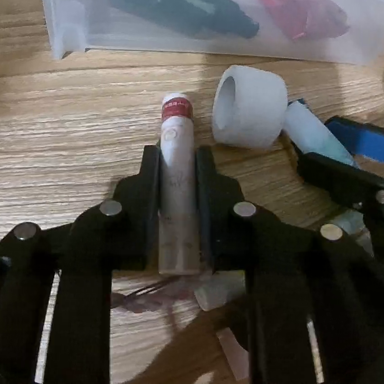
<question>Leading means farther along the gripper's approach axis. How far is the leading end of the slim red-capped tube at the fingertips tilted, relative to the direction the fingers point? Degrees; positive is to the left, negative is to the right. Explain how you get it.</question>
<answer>Ends: upper (x=177, y=93); lower (x=178, y=274)
Axis, lower to upper (right, down, forward): (-0.03, -0.91, 0.40)
Fingers: (-0.05, -0.61, 0.79)
Result: 0</answer>
